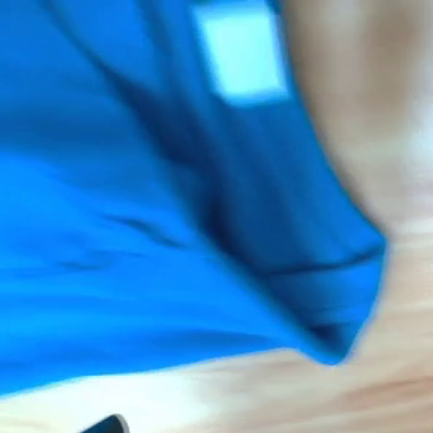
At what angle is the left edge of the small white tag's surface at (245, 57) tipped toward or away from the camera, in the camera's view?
away by 9 degrees

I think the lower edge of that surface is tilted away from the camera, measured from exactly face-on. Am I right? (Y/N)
Y

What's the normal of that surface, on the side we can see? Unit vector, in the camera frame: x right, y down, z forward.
[-0.19, 0.52, -0.84]

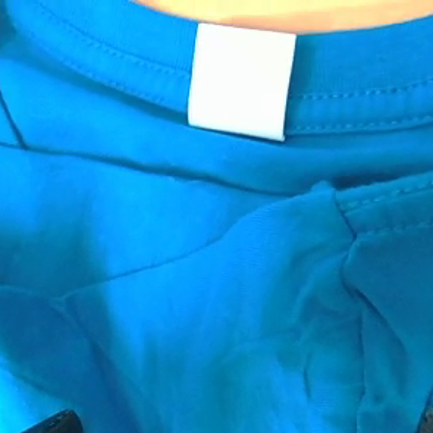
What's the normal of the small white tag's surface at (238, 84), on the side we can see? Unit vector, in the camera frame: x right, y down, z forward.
[-0.38, 0.03, -0.92]

